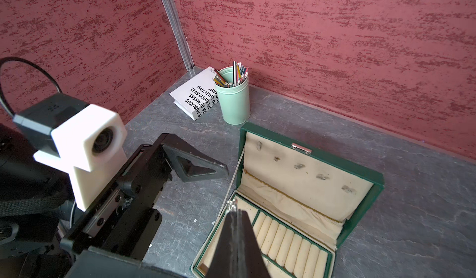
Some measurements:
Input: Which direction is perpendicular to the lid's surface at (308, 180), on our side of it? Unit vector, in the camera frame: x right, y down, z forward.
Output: [-0.52, 0.47, -0.72]
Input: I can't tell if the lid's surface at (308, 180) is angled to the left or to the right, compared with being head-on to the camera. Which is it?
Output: To the left.
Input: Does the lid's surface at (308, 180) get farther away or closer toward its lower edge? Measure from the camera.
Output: Farther away.
